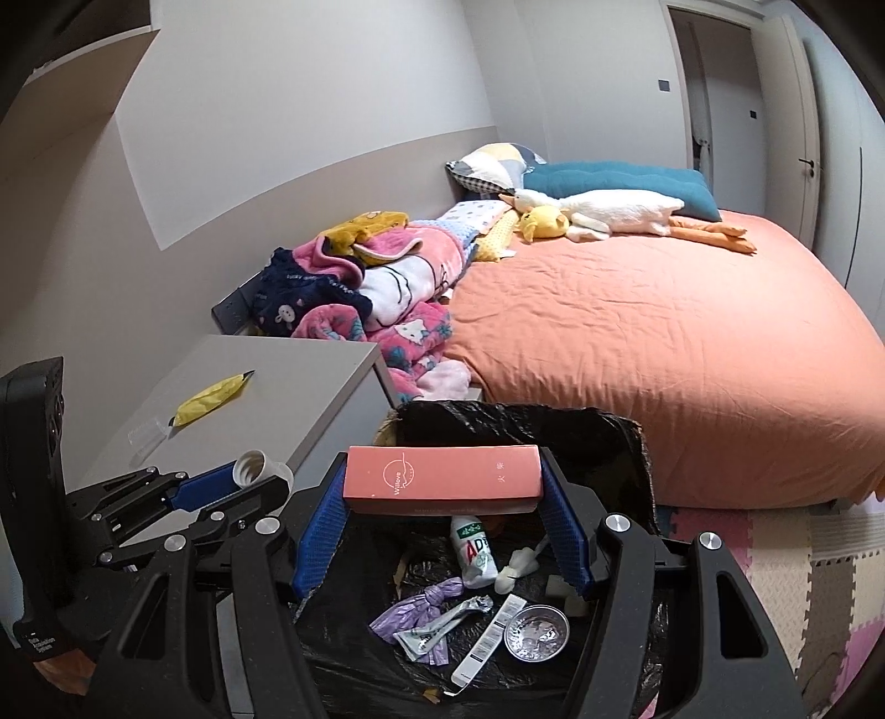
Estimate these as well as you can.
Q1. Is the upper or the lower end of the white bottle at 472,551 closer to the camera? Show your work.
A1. Ends: upper 460,514; lower 484,587
Axis, lower to upper (right, down, forward): [-0.25, -0.64, 0.73]
Result: lower

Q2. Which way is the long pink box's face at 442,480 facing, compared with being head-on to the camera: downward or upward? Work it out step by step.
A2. Normal (right, down, forward): [-0.01, -0.63, -0.77]
Result: up

